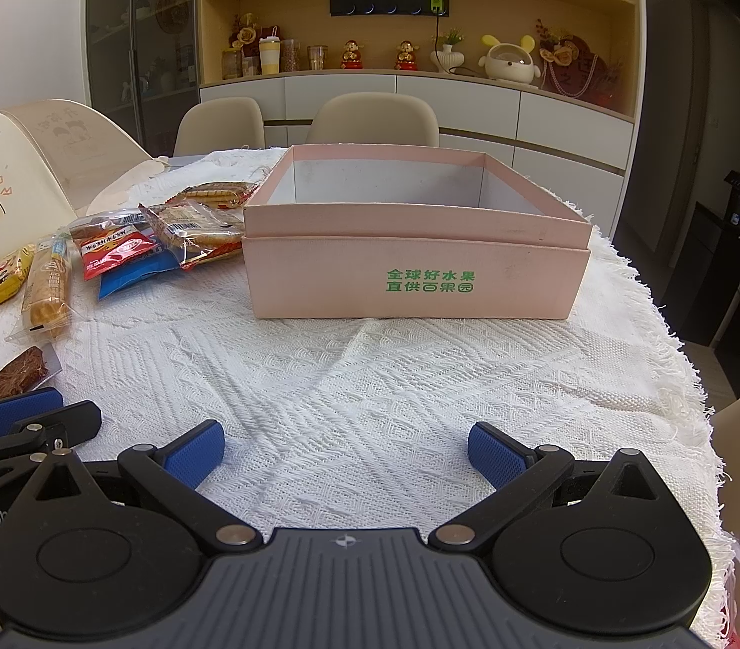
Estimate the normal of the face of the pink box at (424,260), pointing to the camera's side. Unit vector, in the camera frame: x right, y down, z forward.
[0.05, 0.55, -0.84]
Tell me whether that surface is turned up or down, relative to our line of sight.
Down
